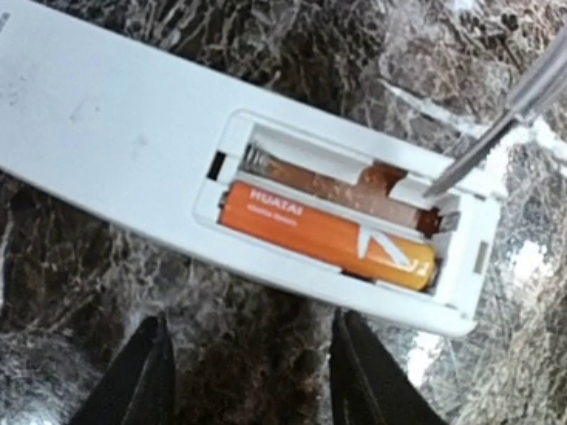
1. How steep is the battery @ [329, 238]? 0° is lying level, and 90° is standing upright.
1°
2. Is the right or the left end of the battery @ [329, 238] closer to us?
The left end
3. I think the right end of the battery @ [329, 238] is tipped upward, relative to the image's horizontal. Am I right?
No
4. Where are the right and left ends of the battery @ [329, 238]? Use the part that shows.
[435, 272] and [225, 200]
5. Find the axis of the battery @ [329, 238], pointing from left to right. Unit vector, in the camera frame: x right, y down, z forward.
(0.93, 0.35, 0.10)
